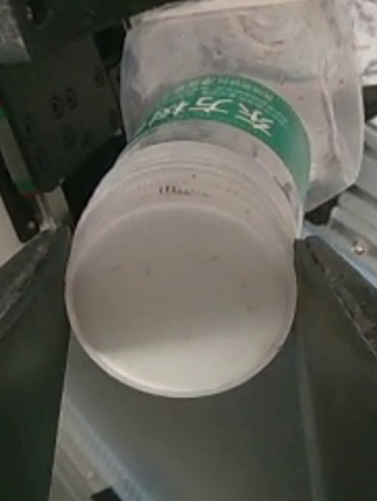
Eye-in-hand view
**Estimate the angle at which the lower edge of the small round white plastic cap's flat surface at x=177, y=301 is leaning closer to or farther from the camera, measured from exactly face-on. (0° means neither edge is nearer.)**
farther from the camera by 29 degrees

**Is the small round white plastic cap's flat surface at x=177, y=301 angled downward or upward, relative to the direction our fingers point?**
upward

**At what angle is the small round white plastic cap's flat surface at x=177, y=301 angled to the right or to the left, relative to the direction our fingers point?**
to the left by 10 degrees

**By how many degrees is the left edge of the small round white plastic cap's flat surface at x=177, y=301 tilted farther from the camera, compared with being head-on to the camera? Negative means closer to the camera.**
11

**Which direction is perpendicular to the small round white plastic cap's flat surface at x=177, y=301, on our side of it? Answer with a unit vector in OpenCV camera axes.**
(-0.15, 0.43, -0.89)

